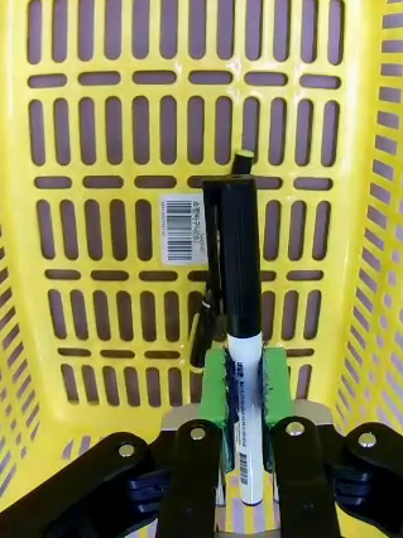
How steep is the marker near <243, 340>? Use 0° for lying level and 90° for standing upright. 7°
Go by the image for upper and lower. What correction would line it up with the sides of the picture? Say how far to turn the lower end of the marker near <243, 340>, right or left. turn it 4° left
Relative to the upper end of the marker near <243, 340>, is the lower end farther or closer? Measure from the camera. farther
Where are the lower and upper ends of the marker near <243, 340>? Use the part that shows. <254, 504> and <232, 176>
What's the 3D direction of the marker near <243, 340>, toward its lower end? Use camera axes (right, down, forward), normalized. x=0.09, y=0.95, z=0.30
